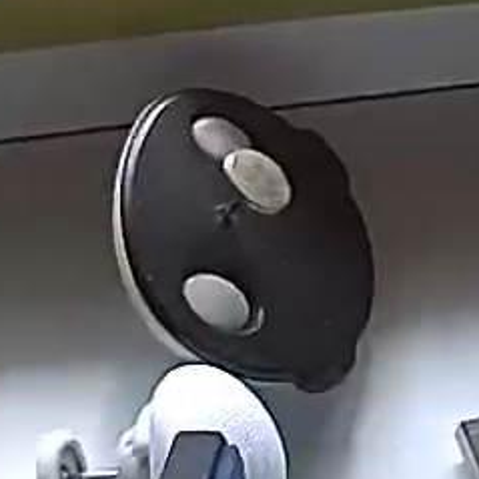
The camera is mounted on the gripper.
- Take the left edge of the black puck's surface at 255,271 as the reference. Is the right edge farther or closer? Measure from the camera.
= Farther.
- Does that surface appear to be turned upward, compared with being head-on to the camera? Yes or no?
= Yes.
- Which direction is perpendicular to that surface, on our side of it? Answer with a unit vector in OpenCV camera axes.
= (0.48, -0.42, -0.77)
